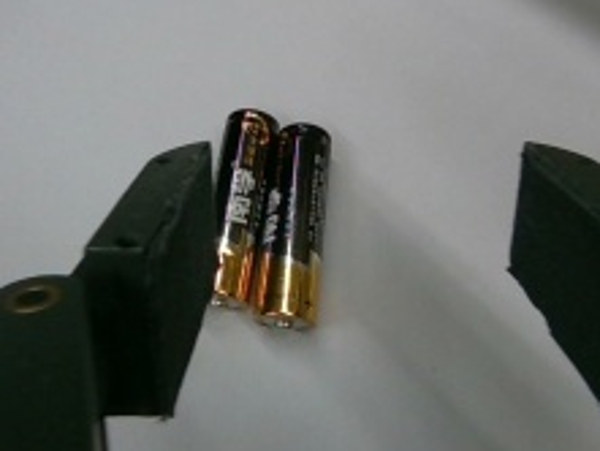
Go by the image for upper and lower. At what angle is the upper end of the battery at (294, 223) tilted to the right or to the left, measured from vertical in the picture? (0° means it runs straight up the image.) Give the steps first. Ends: upper (305, 125); lower (283, 326)
Result: 6° to the right.
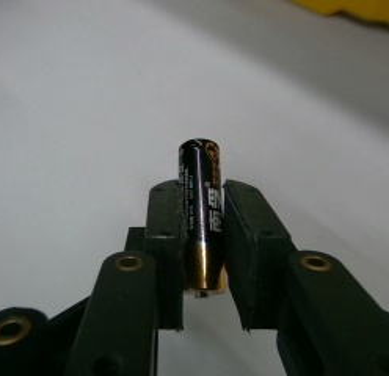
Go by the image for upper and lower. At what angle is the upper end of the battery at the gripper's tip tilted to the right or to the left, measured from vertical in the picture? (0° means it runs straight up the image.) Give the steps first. Ends: upper (199, 139); lower (206, 296)
Result: 2° to the left.
